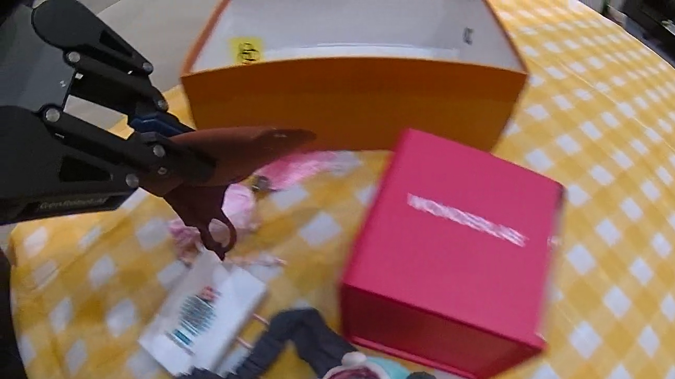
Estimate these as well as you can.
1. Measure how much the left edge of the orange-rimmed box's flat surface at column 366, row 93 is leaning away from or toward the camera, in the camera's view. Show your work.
Normal (right, down, forward): [0.02, 0.79, -0.61]
Result: 3° toward the camera
